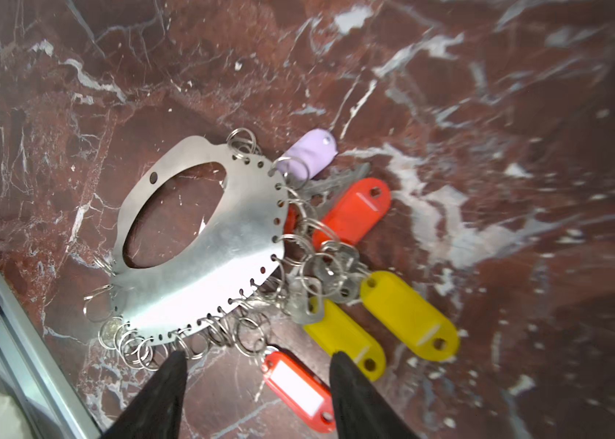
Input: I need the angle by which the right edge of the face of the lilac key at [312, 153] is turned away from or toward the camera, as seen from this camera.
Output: Toward the camera by 3°.
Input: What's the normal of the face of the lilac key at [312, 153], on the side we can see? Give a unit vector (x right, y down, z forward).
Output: [-0.06, 0.04, -1.00]
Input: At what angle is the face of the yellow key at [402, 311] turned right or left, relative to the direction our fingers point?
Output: Left by 29°.
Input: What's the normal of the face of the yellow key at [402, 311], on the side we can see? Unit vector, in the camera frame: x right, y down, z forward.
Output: [-0.22, -0.07, -0.97]
